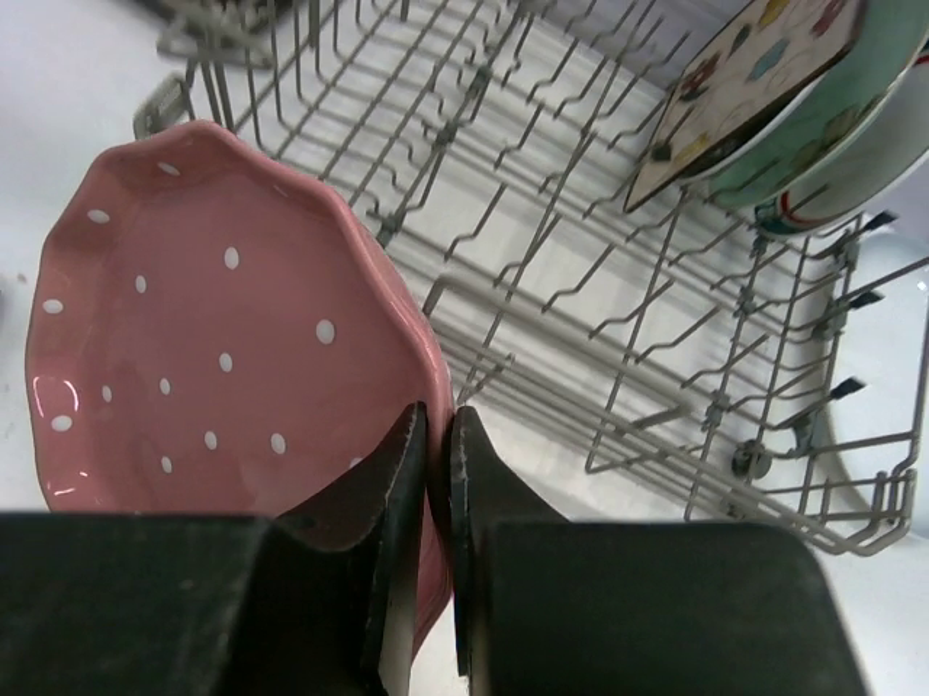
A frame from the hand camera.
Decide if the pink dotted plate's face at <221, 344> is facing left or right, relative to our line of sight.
left
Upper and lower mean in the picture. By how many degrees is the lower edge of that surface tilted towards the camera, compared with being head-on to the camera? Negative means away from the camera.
-5
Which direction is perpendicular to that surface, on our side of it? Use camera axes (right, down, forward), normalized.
(-0.43, 0.06, -0.90)
